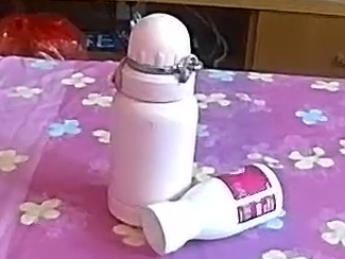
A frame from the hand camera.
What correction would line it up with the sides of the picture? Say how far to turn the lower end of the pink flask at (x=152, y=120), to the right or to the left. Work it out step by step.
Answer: Ends: lower (x=140, y=226); upper (x=164, y=13)
Result: Turn it 7 degrees to the right.
